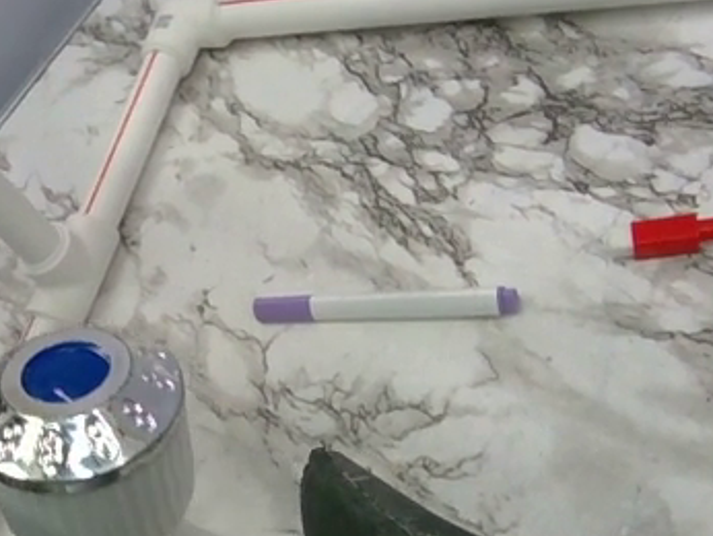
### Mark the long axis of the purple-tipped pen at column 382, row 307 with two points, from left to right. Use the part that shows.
column 254, row 311 and column 520, row 303

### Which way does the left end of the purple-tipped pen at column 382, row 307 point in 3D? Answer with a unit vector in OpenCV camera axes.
x=-0.94, y=0.04, z=0.33

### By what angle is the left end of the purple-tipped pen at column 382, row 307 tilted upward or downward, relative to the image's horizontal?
2 deg downward.

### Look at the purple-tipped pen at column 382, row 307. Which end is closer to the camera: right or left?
The right end.

